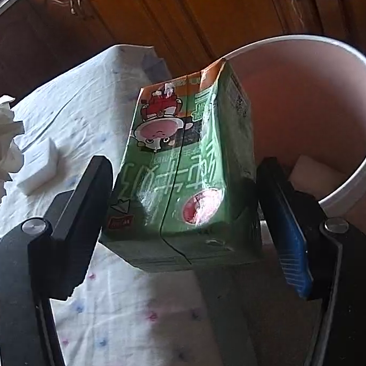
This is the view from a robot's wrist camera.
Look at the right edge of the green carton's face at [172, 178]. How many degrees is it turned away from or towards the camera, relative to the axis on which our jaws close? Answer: towards by 24 degrees
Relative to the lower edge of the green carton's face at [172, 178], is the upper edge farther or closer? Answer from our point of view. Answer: farther
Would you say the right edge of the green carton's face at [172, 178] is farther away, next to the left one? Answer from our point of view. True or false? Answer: false
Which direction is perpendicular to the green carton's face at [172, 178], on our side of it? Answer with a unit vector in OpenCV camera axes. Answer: x=-0.41, y=-0.47, z=-0.78
